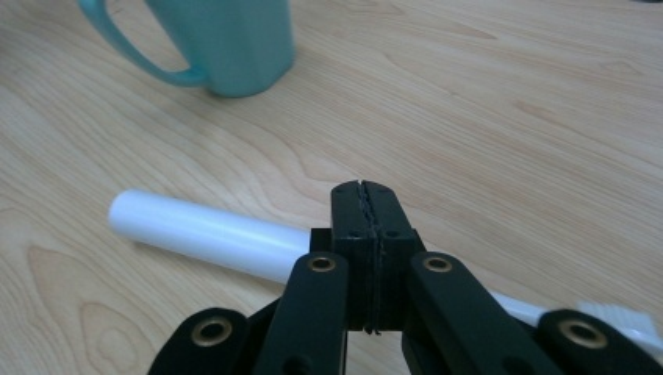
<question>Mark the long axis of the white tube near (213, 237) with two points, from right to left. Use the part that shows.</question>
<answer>(304, 262) and (109, 209)</answer>
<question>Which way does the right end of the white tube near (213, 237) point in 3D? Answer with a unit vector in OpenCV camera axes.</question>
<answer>(0.95, 0.20, -0.23)</answer>
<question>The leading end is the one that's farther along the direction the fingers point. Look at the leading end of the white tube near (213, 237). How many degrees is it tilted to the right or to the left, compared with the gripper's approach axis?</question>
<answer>To the left by 73 deg.</answer>
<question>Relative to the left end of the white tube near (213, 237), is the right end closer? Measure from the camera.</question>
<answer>Yes.</answer>
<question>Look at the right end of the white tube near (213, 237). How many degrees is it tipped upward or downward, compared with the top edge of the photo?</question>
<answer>Downward by 15 deg.</answer>
